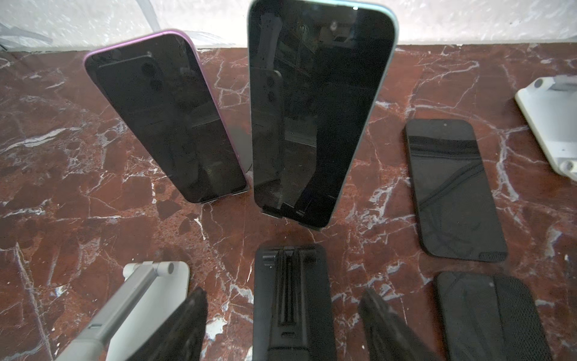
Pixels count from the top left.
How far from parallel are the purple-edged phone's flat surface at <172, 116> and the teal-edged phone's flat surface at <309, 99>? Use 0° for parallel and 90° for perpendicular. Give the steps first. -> Normal (right, down, forward): x=0.23, y=0.70, z=-0.68
Other normal: x=-0.30, y=0.64, z=-0.71
Result: 31°.
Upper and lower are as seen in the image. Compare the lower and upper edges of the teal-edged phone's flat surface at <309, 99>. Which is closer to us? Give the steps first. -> Normal (right, down, forward): x=-0.30, y=0.64, z=-0.71
Result: Upper.
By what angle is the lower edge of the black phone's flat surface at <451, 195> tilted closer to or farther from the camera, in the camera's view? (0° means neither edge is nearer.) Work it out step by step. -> Normal (right, down, forward): x=-0.08, y=-0.39, z=-0.92
Result: Closer by 23°.
